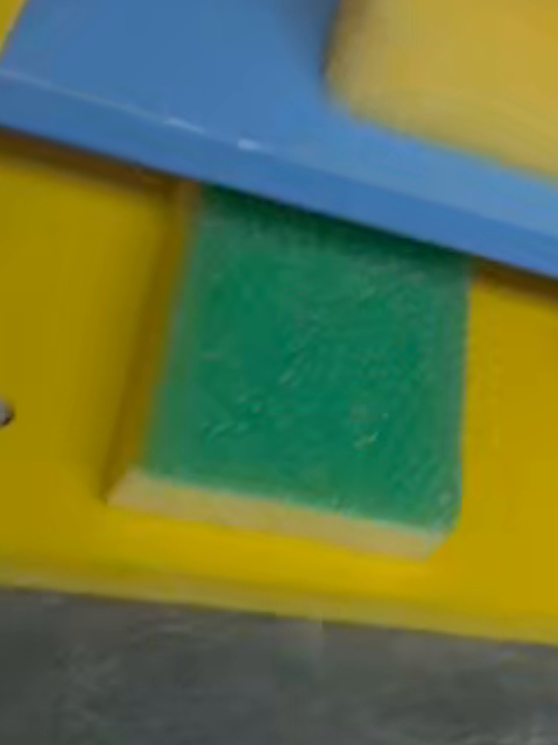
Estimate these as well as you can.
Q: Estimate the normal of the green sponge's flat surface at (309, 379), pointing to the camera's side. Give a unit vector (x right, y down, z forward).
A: x=0.32, y=-0.58, z=-0.75
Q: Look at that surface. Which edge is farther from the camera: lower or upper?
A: upper
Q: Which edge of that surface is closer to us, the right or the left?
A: left
